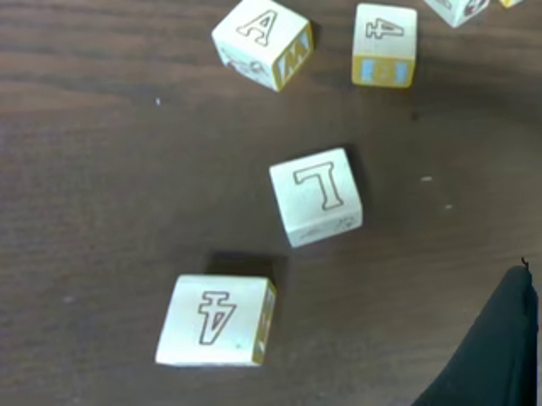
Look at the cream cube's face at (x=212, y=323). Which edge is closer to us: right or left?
Right.
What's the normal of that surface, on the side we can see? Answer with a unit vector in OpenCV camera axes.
x=-0.12, y=-0.28, z=-0.95
